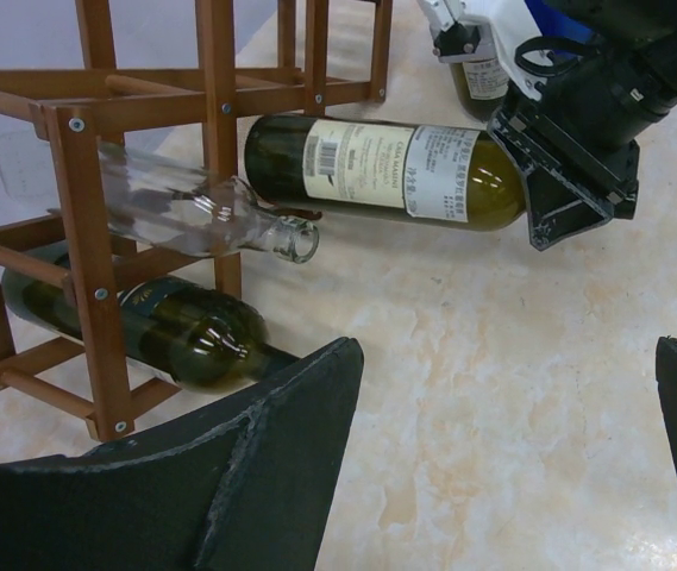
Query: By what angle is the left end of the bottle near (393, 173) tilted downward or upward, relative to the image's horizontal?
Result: upward by 6°
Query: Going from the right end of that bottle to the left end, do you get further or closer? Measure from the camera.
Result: further
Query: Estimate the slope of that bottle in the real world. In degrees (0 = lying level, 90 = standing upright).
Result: 1°
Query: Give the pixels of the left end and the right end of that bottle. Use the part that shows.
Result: (244, 157) and (527, 188)
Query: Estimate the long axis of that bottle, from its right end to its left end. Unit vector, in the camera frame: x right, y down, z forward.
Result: x=-0.86, y=-0.15, z=0.49
